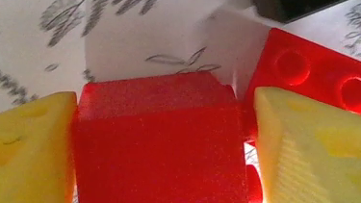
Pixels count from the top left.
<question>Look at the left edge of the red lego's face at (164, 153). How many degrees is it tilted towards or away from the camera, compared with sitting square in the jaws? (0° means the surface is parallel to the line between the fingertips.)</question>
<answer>3° towards the camera</answer>
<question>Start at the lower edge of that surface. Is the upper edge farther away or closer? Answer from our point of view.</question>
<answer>Closer</answer>
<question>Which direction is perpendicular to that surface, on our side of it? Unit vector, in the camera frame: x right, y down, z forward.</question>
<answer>[0.09, 0.27, -0.96]</answer>
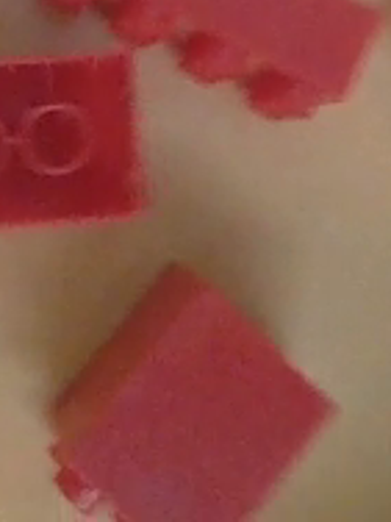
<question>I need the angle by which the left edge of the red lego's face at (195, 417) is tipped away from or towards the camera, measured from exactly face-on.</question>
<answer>12° towards the camera</answer>
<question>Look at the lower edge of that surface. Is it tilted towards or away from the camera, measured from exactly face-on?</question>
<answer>Away from the camera</answer>
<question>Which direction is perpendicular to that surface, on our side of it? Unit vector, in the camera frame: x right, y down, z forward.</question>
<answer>[0.21, 0.09, -0.97]</answer>
